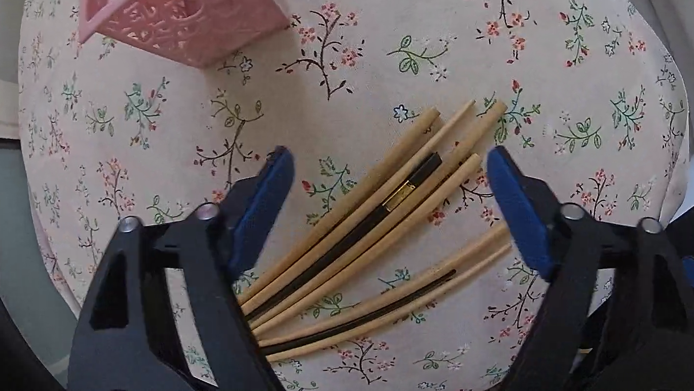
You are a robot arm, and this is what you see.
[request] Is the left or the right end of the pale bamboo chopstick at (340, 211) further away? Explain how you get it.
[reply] Ends: left (238, 302); right (438, 111)
Axis, right to left (right, down, forward): [-0.69, 0.69, 0.22]
Result: The left end.
